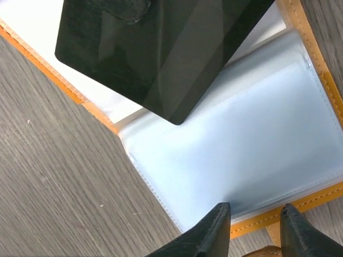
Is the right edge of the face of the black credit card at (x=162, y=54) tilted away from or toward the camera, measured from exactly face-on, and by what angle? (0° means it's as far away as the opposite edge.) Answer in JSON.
{"direction": "toward", "degrees": 12}
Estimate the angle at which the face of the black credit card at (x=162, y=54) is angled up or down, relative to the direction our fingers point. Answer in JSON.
{"direction": "up", "degrees": 14}
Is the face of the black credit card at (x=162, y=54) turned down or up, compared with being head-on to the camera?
Down.
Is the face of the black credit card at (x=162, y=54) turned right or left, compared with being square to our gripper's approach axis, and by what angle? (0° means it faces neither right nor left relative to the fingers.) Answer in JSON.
{"direction": "right", "degrees": 3}
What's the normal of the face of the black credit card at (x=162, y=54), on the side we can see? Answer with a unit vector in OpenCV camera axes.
[-0.18, 0.46, -0.87]
